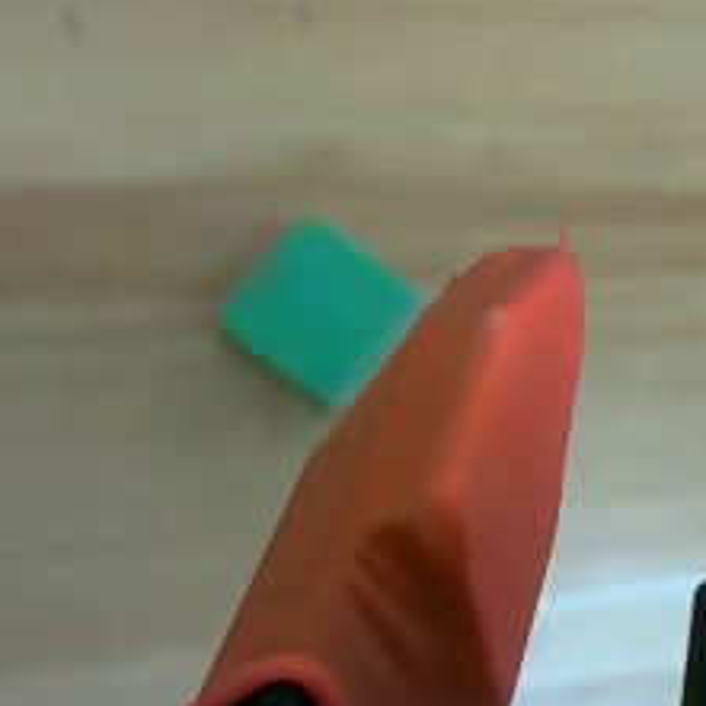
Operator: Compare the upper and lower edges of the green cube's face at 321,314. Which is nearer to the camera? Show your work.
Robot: Normal (right, down, forward): (0.02, -0.16, -0.99)
Result: The lower edge
